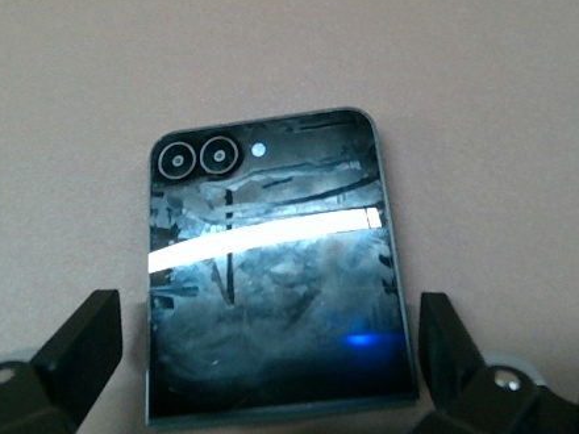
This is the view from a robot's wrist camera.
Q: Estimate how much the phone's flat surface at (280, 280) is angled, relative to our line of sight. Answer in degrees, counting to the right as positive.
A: -10
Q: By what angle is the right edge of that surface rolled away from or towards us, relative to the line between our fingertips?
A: 7 deg towards.
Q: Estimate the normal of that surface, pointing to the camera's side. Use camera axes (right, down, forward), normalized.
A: x=-0.16, y=-0.16, z=-0.97
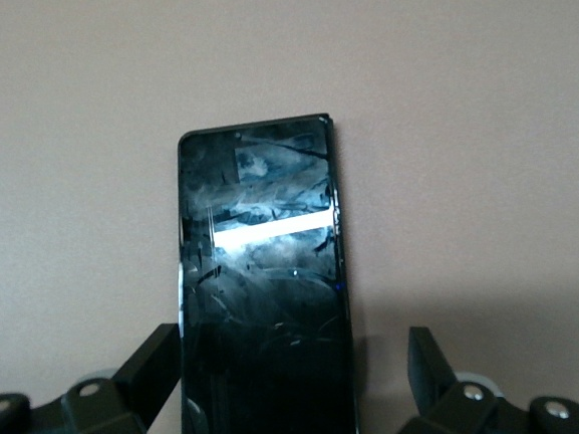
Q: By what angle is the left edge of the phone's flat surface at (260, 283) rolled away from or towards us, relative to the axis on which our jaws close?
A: 5 deg away.
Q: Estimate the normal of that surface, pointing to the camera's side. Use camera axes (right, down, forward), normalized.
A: x=-0.17, y=-0.13, z=-0.98
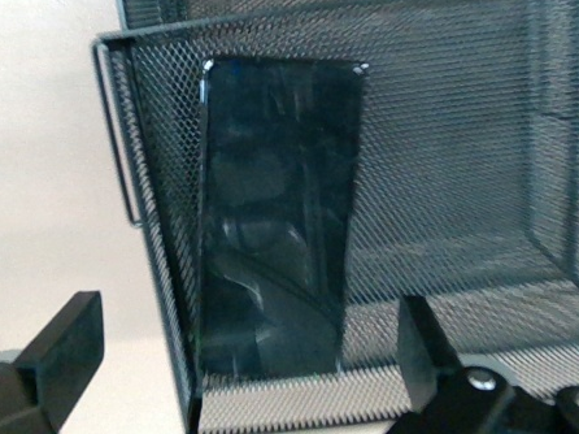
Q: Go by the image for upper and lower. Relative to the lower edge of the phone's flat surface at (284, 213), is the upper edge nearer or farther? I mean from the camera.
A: Nearer.
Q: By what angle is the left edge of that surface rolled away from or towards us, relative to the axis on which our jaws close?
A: 1 deg away.
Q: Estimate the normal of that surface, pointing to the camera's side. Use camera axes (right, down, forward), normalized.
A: x=-0.01, y=0.44, z=-0.90
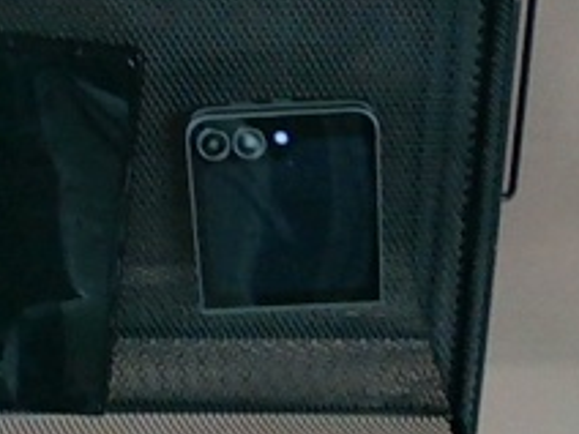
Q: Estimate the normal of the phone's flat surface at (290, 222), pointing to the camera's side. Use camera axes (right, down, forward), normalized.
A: x=0.06, y=0.44, z=-0.90
